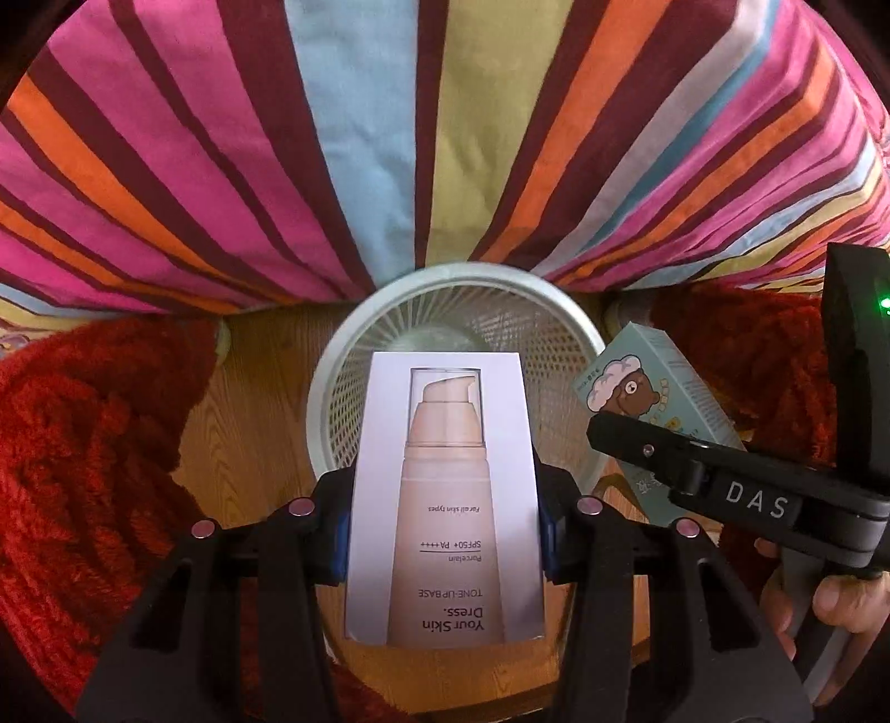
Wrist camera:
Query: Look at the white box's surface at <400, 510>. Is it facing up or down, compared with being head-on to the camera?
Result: Up.
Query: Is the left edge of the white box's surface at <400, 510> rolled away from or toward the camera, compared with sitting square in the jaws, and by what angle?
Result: 0°.
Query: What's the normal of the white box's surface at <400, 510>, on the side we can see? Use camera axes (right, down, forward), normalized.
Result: [0.02, -0.59, -0.81]
